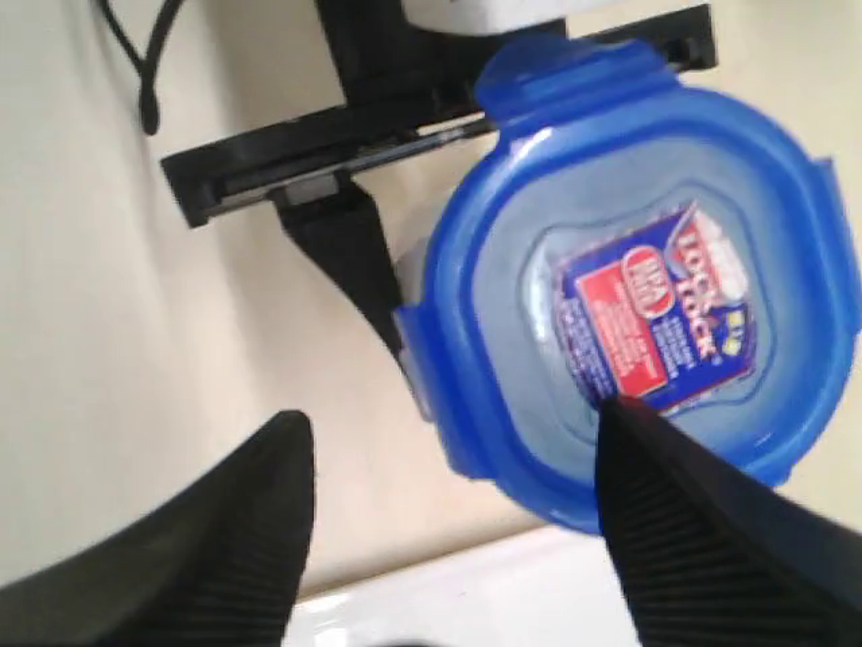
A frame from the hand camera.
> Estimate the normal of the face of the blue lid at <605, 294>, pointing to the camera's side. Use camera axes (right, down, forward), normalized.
x=0.25, y=0.10, z=-0.96
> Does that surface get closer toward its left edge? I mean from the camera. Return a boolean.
True
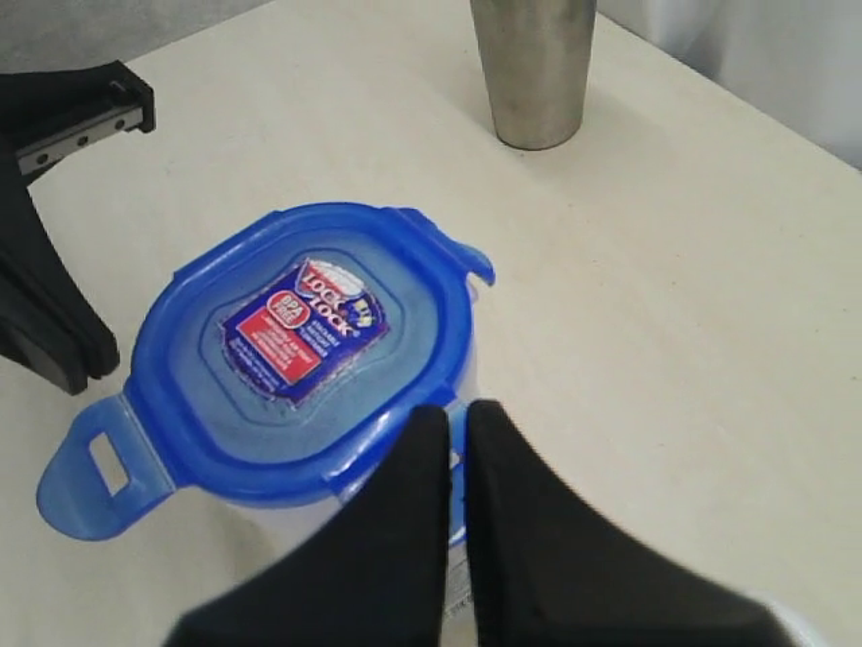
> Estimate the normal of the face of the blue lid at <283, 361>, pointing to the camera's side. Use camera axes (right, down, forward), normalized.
x=-0.22, y=-0.51, z=-0.83
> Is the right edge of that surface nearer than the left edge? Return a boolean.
True
